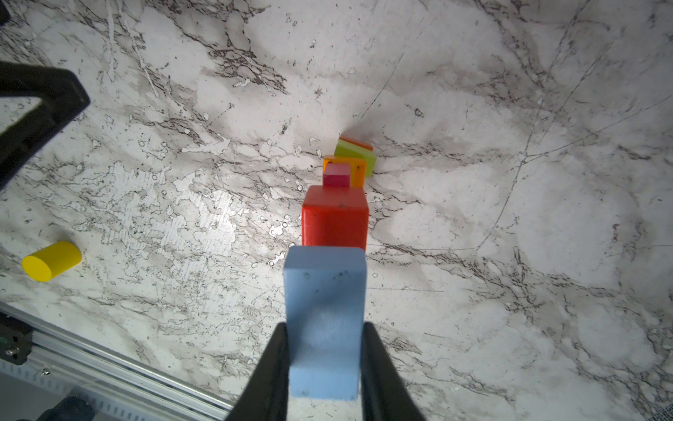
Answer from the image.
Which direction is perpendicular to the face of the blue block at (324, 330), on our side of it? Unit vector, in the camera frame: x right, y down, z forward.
[0.01, 0.29, -0.96]
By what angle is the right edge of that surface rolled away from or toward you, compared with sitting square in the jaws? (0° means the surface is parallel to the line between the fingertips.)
2° toward
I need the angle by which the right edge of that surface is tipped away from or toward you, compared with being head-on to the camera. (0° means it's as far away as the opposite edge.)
3° toward
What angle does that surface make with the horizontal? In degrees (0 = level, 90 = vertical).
5°
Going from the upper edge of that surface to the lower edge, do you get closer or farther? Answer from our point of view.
farther
